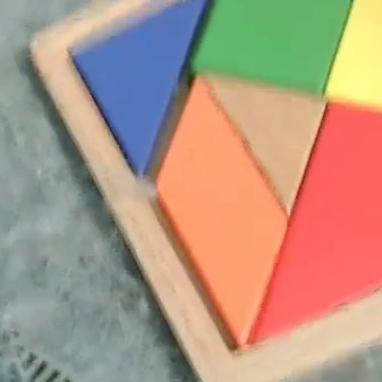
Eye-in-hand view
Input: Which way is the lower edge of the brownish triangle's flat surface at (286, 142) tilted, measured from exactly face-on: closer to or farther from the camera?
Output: Closer to the camera.
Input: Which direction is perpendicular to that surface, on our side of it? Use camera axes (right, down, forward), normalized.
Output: x=-0.01, y=-0.41, z=-0.91
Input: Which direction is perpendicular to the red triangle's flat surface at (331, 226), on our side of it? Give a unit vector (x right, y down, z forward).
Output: x=0.05, y=-0.37, z=-0.93
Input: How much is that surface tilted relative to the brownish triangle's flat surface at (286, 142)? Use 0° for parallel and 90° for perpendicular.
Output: 4 degrees.
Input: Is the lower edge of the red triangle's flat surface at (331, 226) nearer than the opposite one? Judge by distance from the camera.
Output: Yep.
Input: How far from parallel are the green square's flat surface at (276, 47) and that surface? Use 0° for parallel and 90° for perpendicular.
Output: 2 degrees.
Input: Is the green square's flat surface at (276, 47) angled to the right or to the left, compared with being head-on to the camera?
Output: To the right.
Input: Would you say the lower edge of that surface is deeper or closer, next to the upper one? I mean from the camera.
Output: Closer.
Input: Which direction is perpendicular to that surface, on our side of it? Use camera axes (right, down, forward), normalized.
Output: x=0.07, y=-0.39, z=-0.92
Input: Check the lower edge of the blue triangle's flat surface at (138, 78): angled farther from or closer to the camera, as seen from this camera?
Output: Closer to the camera.
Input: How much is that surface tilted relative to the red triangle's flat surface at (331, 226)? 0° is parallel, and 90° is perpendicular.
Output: 2 degrees.
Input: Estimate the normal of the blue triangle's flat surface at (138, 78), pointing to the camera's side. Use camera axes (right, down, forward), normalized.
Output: x=0.05, y=-0.40, z=-0.91
